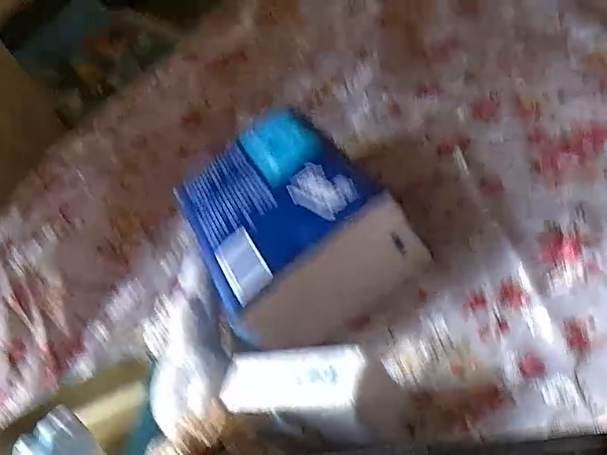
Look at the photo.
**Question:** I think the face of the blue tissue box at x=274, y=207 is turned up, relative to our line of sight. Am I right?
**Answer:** Yes

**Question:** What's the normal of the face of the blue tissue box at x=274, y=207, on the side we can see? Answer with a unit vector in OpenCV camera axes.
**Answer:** (-0.52, -0.63, -0.58)

